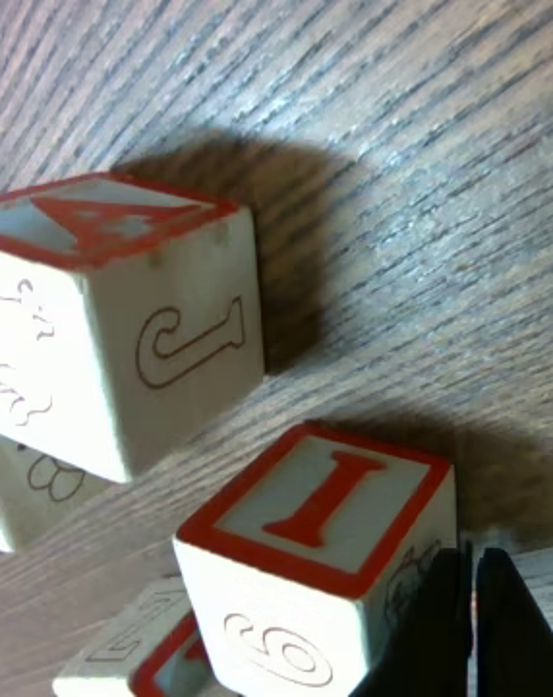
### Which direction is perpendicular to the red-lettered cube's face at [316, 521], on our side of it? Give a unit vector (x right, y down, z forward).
(-0.13, -0.87, -0.47)

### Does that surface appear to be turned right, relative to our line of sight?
No.

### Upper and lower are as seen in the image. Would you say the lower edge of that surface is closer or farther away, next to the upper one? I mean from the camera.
Closer.

